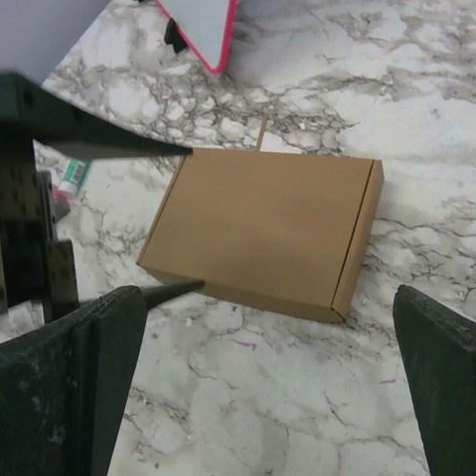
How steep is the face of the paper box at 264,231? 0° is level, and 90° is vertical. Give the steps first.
Normal (right, down, forward): [-0.44, -0.40, -0.80]
Up: [-0.44, -0.40, -0.81]
Result: 0°
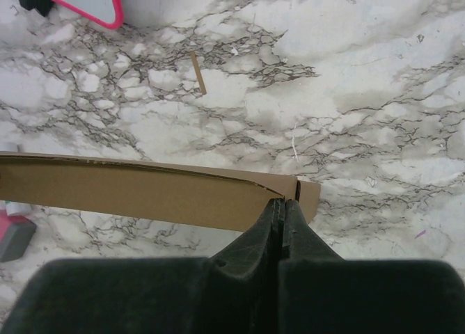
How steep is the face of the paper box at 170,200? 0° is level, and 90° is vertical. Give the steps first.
Normal (right, down, forward): [-0.37, 0.14, -0.92]
Up: [-0.35, -0.06, -0.93]
Result: 12°
